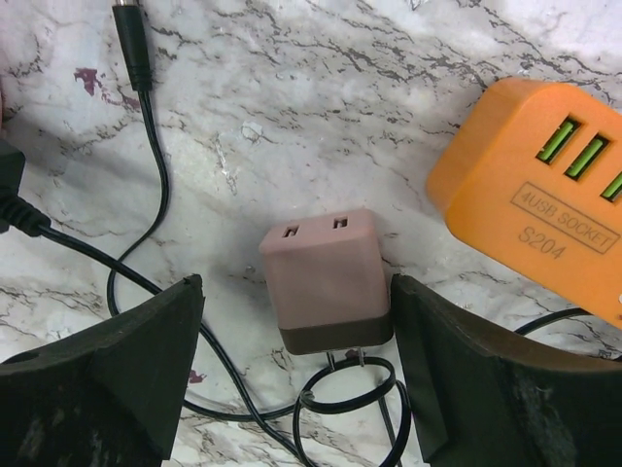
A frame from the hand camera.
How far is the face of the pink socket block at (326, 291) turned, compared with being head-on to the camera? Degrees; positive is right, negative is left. -6
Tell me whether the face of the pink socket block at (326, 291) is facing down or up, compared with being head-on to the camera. Down
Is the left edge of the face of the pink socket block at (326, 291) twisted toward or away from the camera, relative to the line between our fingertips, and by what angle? Away by 7 deg
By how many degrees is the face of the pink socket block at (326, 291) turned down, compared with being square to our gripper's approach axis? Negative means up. -34
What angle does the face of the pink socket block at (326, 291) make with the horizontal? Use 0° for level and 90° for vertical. 7 deg
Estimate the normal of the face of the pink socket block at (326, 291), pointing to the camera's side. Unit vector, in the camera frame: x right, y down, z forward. (-0.13, 0.26, -0.96)
